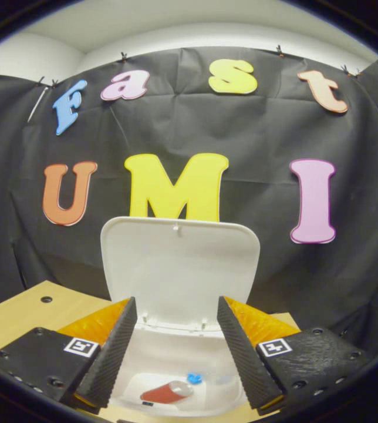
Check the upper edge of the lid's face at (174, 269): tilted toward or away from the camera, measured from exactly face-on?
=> Toward.
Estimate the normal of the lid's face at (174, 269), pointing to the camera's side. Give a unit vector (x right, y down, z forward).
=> [-0.03, 0.21, -0.98]
